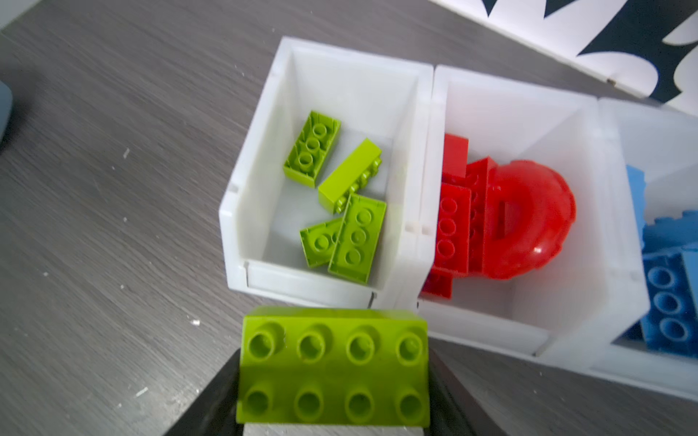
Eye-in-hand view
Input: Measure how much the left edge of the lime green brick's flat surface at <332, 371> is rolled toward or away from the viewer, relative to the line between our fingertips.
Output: 0 deg
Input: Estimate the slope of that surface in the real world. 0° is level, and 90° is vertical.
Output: 11 deg
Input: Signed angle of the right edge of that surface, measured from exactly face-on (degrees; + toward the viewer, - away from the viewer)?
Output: 0
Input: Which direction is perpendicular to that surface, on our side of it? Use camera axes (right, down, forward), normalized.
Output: [0.06, -0.13, -0.99]
